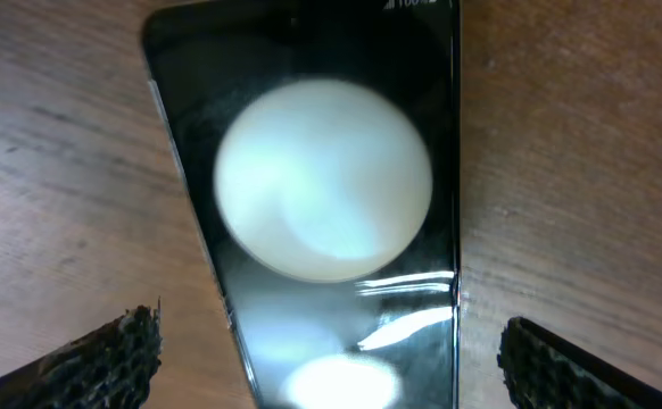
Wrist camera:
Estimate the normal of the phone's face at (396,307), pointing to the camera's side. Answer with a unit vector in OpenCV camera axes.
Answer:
[-0.04, 0.36, -0.93]
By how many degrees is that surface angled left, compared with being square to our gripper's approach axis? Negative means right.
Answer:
1
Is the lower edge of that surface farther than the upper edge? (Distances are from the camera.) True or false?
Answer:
true
